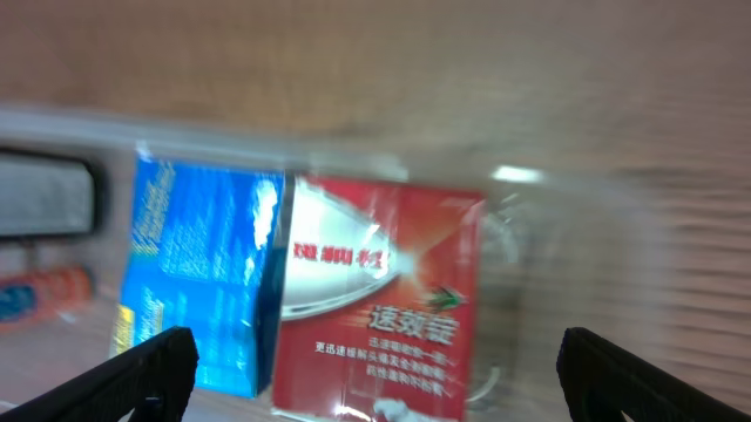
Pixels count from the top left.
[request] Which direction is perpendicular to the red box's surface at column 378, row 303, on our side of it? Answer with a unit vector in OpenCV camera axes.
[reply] x=-0.27, y=-0.04, z=-0.96
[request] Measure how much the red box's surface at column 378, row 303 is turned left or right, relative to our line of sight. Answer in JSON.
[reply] {"direction": "left", "degrees": 16}
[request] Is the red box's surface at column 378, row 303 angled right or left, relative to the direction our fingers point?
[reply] left
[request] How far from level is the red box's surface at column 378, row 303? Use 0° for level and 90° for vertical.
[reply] 7°
